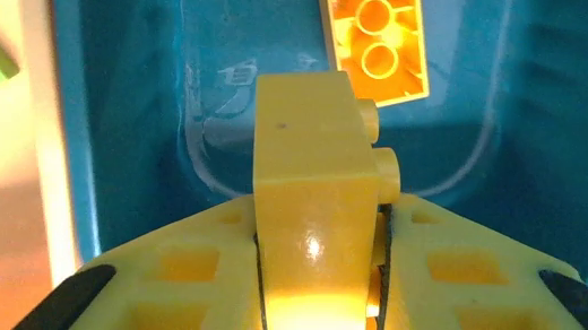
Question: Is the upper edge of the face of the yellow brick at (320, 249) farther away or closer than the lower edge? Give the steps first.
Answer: Normal (right, down, forward): (0.07, 0.64, -0.77)
Result: Closer.

